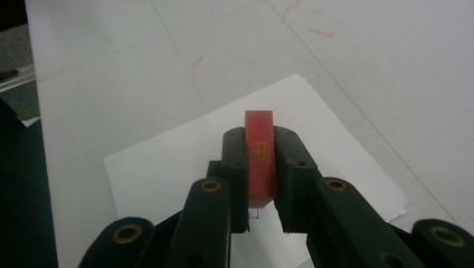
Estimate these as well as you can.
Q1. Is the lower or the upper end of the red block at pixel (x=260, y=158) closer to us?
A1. Lower.

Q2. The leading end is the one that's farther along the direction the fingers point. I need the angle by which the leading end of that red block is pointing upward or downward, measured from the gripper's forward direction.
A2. Up by 45°.

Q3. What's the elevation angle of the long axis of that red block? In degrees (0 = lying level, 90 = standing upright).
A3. 1°.

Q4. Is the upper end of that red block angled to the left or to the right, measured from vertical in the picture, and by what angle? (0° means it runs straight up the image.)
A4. Left by 3°.

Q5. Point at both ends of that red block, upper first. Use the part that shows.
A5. (x=258, y=110) and (x=263, y=207)

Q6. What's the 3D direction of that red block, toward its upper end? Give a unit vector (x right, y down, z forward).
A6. x=0.00, y=-0.89, z=0.46

